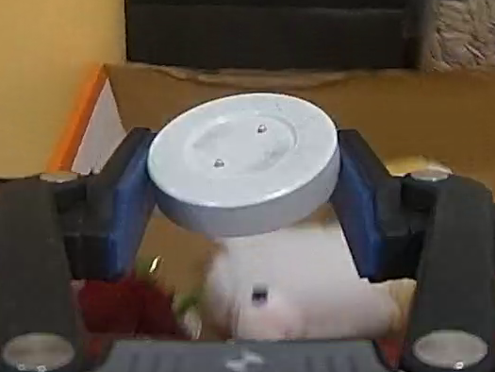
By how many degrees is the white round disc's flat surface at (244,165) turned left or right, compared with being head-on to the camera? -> 9 deg left.
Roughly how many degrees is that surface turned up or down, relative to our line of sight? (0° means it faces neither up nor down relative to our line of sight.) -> 46 deg up.
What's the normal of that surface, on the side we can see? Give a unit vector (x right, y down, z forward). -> (-0.11, -0.69, -0.72)
